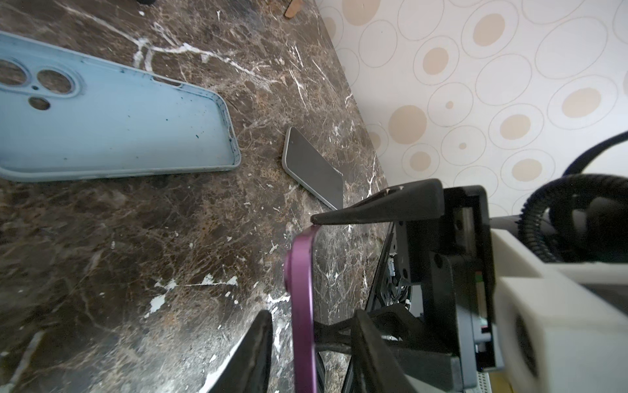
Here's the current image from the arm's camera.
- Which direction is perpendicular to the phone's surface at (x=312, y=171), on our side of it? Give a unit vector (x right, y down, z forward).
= x=0.81, y=-0.22, z=-0.54
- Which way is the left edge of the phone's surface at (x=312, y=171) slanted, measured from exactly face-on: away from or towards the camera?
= towards
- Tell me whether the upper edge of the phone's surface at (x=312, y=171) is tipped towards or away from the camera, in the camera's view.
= away
